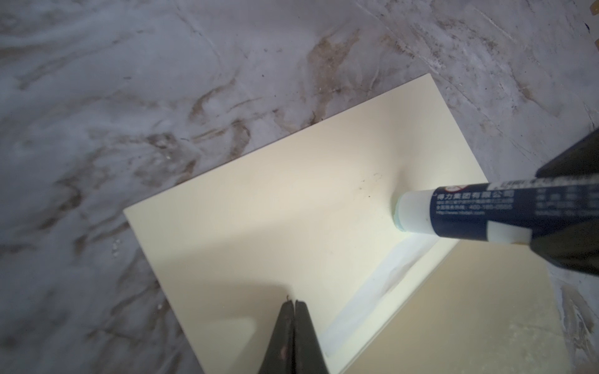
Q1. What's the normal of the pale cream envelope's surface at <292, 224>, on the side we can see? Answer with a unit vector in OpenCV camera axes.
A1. [0.34, -0.24, -0.91]

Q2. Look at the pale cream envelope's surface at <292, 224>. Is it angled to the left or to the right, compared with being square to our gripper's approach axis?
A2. right

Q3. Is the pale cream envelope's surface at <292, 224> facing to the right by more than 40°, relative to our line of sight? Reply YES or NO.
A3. NO

